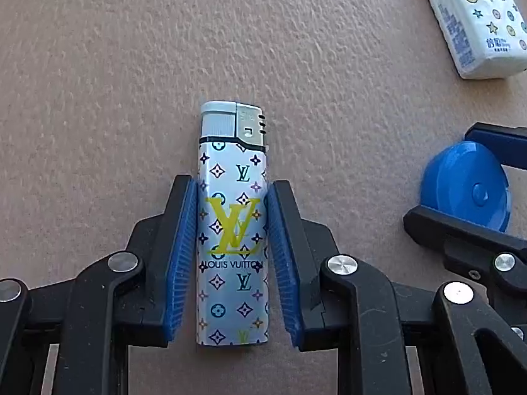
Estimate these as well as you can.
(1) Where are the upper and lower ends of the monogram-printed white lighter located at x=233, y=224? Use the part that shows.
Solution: x=235, y=101 and x=231, y=346
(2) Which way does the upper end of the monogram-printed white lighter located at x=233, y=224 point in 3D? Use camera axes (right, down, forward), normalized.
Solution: x=-0.01, y=-0.99, z=0.17
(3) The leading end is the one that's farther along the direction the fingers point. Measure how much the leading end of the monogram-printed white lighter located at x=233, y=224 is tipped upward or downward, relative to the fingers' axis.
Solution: up by 49°
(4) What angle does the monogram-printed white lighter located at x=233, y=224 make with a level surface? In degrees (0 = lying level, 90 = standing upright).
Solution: 0°
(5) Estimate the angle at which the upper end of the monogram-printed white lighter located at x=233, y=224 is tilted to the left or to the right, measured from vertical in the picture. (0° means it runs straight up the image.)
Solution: right by 1°
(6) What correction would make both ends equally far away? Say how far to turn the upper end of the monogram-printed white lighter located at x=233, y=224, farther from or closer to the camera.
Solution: turn it closer to the camera by 6°
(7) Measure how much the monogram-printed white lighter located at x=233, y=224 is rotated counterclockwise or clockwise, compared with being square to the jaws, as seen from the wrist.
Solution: CW by 1°
